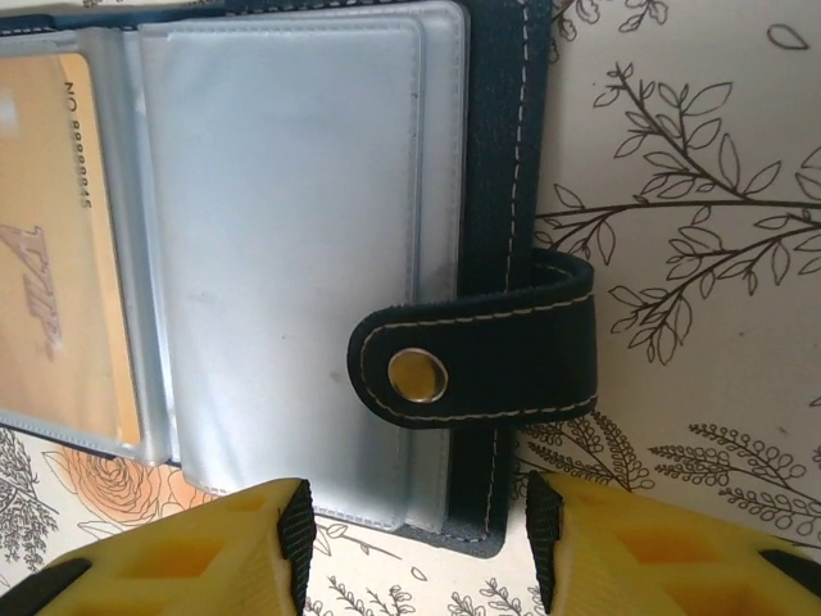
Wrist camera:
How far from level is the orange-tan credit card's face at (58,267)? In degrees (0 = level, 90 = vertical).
1°

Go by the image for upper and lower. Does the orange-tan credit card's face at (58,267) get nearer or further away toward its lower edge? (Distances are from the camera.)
further away

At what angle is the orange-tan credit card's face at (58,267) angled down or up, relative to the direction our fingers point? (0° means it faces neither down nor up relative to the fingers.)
9° up

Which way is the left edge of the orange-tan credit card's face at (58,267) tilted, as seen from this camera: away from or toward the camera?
away

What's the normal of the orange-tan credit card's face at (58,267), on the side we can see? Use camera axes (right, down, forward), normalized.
(-0.35, 0.26, -0.90)

